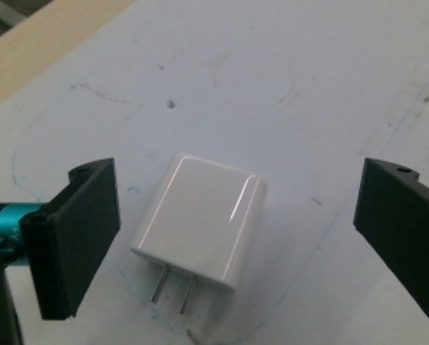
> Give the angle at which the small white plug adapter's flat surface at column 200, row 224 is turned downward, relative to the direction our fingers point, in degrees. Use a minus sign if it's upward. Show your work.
Normal (right, down, forward): (-0.03, -0.42, -0.90)
Fingers: (-0.01, -0.30, 0.95)
Result: -43
